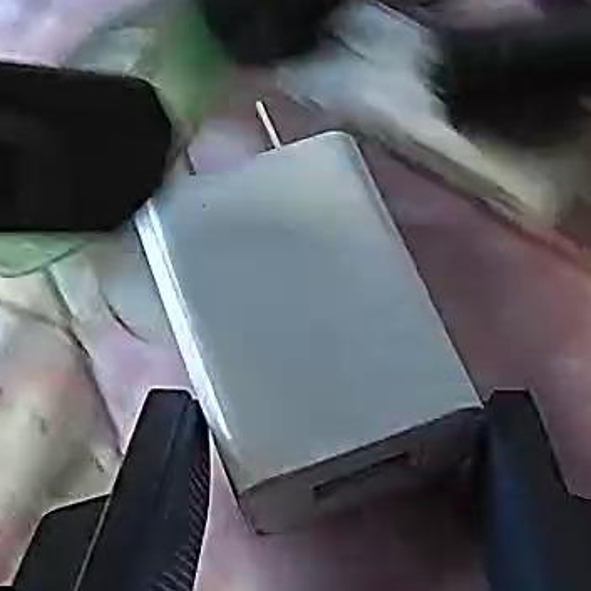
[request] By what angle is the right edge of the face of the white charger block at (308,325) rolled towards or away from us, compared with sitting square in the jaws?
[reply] towards us by 10°
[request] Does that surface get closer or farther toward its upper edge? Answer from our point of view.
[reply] farther
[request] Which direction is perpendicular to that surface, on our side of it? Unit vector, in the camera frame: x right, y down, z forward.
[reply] [-0.20, -0.48, -0.86]
